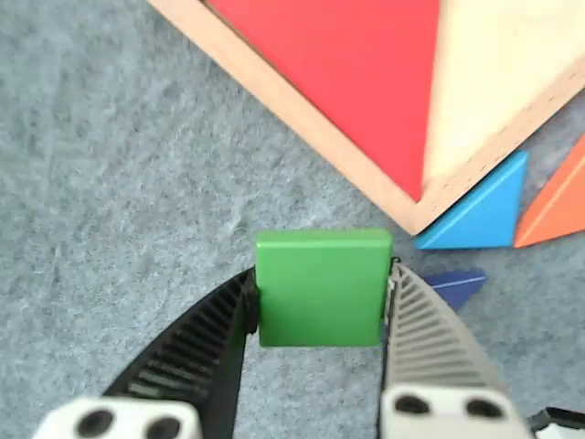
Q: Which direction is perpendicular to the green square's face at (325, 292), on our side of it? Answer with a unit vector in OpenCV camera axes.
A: x=-0.05, y=0.38, z=-0.92
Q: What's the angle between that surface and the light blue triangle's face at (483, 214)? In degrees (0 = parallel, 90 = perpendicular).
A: 2°.
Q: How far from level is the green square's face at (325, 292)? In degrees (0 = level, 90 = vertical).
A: 3°.
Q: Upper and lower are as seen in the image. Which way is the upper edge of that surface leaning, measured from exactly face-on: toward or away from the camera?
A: Toward.
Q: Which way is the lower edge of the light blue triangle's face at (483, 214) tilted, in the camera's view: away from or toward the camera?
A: Away.
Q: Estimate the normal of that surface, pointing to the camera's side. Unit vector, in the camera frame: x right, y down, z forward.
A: x=-0.02, y=0.40, z=-0.92
